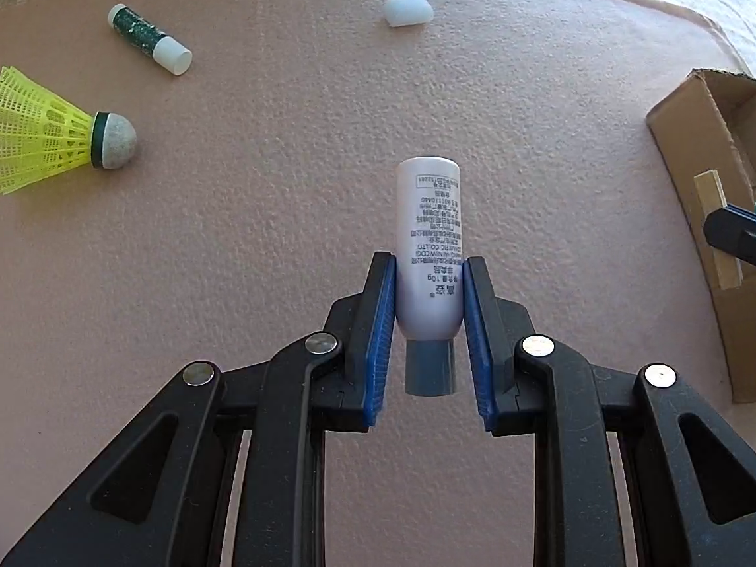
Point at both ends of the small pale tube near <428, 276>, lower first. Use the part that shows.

<429, 396> and <427, 156>

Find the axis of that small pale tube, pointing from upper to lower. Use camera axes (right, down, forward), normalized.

[-0.01, 1.00, -0.01]

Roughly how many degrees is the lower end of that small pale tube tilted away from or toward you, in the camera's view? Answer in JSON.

{"direction": "toward", "degrees": 1}

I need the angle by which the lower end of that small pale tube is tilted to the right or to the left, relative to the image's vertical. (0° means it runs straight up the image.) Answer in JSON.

{"direction": "right", "degrees": 1}

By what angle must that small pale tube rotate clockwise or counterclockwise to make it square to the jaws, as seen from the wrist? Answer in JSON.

{"turn": "CW", "degrees": 1}

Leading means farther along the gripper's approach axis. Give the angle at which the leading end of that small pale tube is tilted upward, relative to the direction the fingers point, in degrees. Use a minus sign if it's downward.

57

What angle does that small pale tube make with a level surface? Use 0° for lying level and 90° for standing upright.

10°

